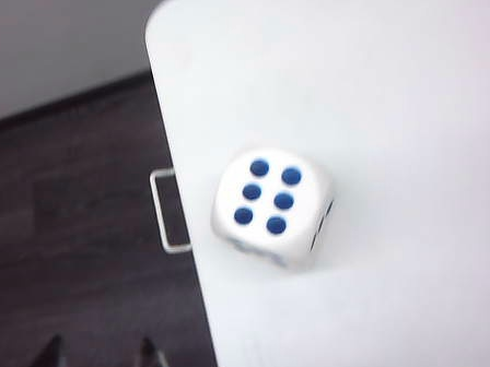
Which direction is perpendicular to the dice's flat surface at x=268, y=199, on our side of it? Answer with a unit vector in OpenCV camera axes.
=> (-0.15, -0.30, -0.94)
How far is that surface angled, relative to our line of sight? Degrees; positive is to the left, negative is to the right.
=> 7
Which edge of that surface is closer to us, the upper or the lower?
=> Lower.
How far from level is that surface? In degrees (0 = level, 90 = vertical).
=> 2 degrees.
